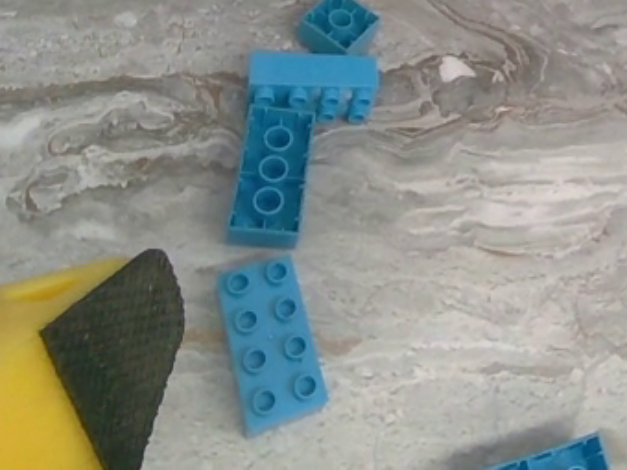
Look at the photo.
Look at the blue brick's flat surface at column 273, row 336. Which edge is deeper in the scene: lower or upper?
upper

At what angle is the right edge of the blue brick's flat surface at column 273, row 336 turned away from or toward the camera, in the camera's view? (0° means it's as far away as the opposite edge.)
3 deg away

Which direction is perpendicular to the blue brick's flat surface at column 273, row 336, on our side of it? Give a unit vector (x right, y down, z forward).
[0.09, -0.34, -0.94]

